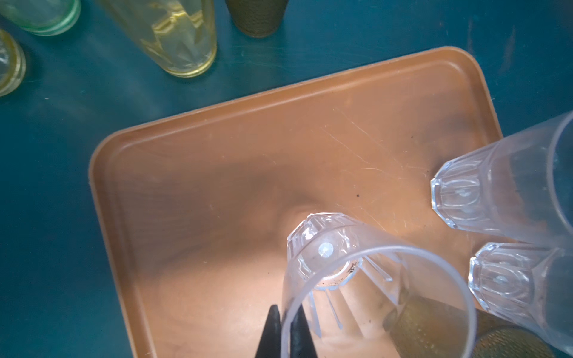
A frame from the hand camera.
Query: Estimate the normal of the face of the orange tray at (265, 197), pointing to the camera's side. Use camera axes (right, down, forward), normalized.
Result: (0.10, -0.15, -0.98)
